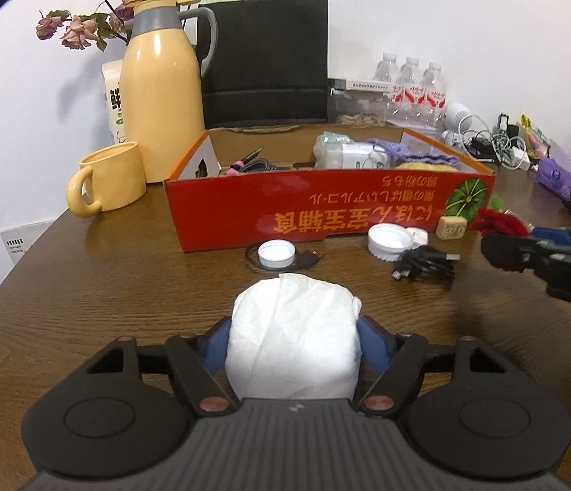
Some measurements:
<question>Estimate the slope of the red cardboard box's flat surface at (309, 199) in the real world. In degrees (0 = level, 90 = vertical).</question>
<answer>87°</answer>
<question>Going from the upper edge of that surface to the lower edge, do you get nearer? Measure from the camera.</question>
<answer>No</answer>
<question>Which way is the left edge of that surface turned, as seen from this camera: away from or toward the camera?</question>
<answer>Toward</answer>
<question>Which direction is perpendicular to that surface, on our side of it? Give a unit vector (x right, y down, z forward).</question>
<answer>(0.11, 0.59, -0.80)</answer>
